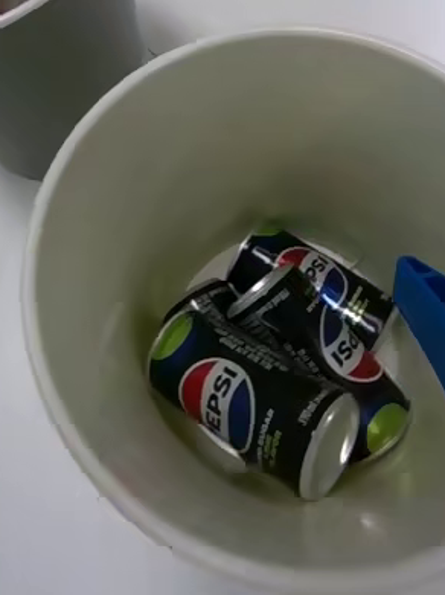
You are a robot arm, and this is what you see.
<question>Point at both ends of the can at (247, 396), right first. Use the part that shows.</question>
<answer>(345, 466) and (159, 332)</answer>
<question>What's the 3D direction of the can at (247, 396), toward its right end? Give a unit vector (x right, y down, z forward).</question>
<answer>x=0.76, y=0.44, z=-0.47</answer>
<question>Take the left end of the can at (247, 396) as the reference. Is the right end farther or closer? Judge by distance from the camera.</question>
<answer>Closer.</answer>
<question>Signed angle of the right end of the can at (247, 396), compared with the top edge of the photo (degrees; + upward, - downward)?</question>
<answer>-36</answer>
